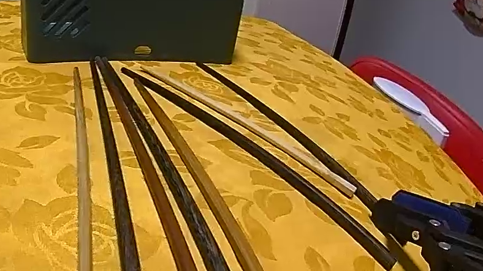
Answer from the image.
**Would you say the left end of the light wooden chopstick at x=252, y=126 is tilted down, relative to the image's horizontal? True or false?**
false

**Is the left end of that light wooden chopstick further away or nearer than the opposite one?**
further away

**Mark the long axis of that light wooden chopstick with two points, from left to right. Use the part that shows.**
x=142, y=68 and x=353, y=195

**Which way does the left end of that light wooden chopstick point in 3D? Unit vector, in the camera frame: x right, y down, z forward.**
(-0.80, -0.46, 0.37)

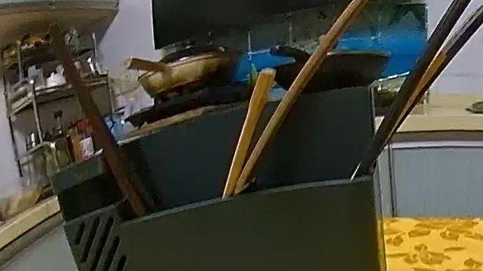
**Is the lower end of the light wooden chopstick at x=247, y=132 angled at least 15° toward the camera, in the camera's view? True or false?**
false

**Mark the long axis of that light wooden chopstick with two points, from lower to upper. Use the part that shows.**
x=228, y=198 and x=270, y=68

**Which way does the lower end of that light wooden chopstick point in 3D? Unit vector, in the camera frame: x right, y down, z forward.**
(-0.21, 0.84, 0.51)

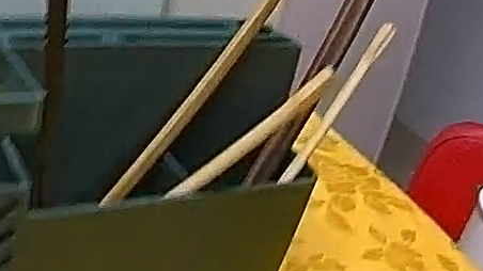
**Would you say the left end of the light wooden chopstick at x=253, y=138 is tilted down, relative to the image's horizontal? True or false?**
true

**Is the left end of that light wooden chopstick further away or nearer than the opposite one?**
further away

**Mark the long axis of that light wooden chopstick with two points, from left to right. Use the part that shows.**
x=169, y=202 and x=335, y=72

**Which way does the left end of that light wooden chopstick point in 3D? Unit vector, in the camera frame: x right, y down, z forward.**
(-0.78, 0.59, 0.21)

